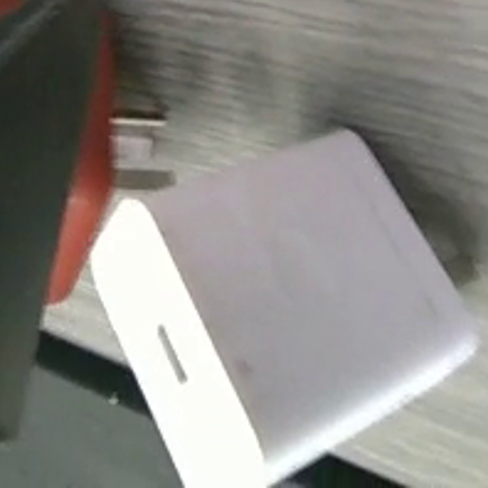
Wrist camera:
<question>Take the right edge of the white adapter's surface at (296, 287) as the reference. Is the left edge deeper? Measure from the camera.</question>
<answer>No</answer>
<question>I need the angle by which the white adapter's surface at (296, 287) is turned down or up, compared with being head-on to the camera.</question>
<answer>Up by 25°</answer>
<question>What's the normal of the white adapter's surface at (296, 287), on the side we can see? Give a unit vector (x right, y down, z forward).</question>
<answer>x=0.38, y=-0.41, z=-0.83</answer>
